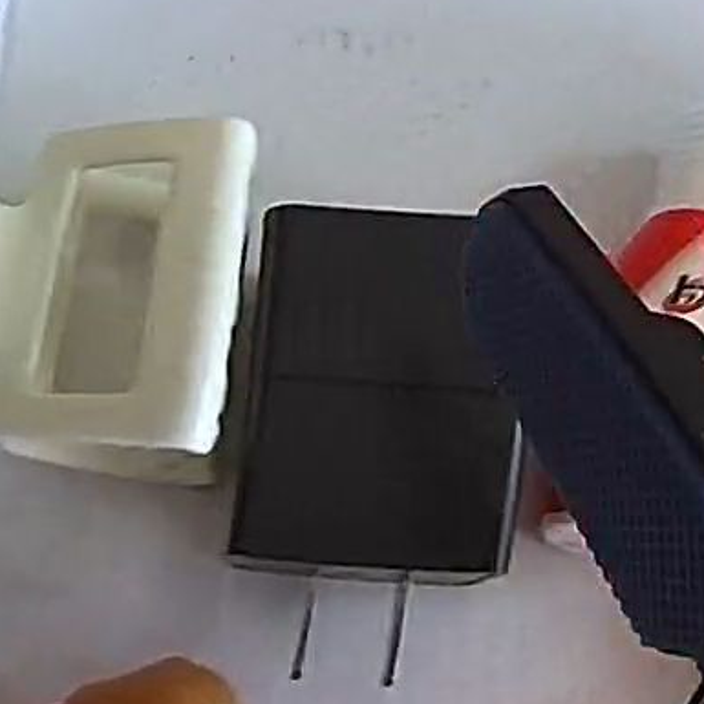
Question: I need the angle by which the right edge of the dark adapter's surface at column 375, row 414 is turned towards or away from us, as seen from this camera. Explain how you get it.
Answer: Normal (right, down, forward): x=0.07, y=-0.20, z=-0.98
Result: 5° away.

